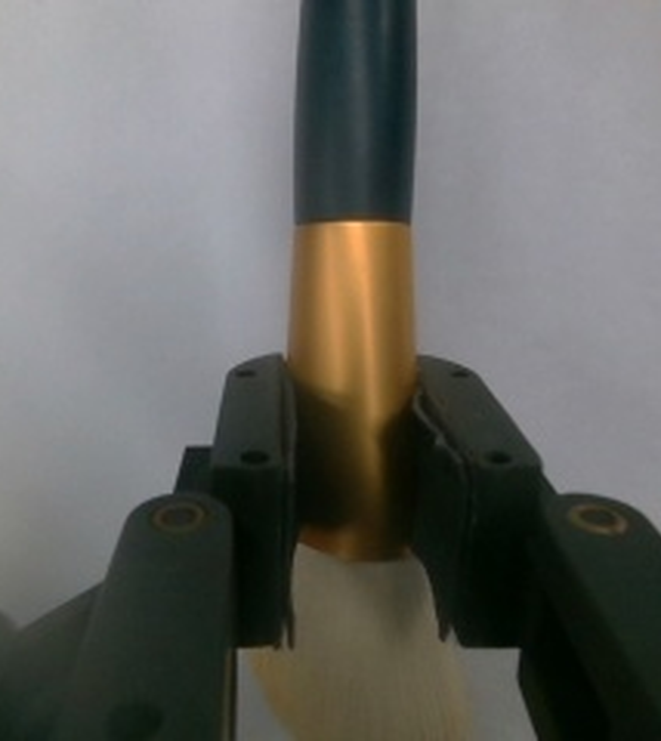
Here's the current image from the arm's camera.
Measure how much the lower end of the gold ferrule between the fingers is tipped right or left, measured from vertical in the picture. 1° right.
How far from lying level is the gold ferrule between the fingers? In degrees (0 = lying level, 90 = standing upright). 5°.
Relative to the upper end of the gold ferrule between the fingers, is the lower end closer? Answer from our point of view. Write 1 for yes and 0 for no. 0
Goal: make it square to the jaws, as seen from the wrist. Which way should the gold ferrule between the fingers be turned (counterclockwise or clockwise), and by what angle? Turn it 2° clockwise.
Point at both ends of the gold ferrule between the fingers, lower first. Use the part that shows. (355, 560) and (350, 222)
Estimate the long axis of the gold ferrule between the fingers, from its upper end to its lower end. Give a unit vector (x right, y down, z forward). (0.02, 0.99, 0.12)
